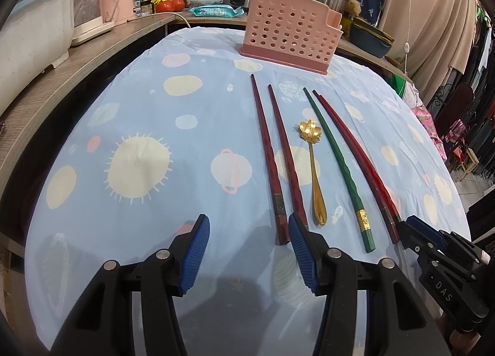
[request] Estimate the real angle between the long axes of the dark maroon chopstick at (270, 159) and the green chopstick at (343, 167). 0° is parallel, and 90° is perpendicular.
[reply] 0°
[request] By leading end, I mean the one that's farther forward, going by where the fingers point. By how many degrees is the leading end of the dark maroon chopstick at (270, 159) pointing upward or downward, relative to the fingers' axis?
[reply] 39° up
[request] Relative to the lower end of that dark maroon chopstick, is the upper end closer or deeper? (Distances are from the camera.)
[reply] deeper
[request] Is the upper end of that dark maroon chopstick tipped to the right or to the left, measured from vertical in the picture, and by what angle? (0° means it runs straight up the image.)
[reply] 11° left
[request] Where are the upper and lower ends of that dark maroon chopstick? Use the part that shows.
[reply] (251, 74) and (285, 244)
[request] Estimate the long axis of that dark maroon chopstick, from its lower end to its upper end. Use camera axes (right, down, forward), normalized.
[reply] x=-0.08, y=-0.84, z=0.54
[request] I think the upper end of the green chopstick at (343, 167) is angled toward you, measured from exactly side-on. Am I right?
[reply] no
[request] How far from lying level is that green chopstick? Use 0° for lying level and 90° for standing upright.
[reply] 1°
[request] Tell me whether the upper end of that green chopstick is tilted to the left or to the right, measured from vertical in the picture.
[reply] left
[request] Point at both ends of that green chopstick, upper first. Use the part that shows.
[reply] (303, 88) and (371, 251)
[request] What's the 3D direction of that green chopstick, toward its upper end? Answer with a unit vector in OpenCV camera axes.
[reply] x=-0.08, y=-0.84, z=0.54
